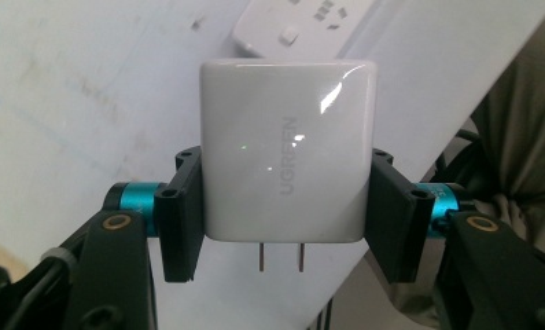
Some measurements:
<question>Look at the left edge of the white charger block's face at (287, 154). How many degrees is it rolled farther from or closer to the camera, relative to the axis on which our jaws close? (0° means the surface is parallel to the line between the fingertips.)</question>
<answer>Farther from the camera by 2°</answer>
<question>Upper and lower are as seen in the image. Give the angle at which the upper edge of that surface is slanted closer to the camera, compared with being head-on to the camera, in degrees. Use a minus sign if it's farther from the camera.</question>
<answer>11</answer>
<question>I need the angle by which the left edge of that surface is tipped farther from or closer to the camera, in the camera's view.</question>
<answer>Closer to the camera by 5°</answer>
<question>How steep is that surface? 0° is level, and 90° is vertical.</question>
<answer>9°</answer>
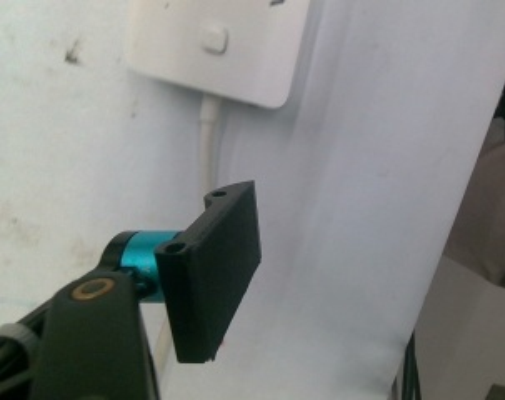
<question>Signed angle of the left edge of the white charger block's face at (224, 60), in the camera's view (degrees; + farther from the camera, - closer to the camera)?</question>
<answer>12</answer>
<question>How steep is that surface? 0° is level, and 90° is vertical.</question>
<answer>1°</answer>
